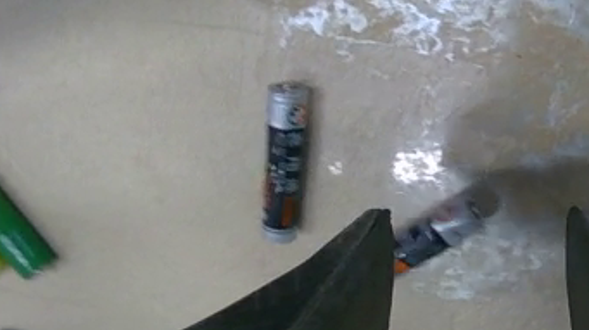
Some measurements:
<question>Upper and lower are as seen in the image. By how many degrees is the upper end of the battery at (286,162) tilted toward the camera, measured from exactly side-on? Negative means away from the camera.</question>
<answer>23</answer>
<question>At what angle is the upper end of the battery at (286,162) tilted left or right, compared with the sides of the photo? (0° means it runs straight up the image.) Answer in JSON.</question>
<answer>{"direction": "right", "degrees": 4}</answer>
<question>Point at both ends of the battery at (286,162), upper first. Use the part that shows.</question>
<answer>(292,82) and (280,242)</answer>
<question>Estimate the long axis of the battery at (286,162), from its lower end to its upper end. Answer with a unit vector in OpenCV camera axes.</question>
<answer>(0.06, -0.92, -0.39)</answer>
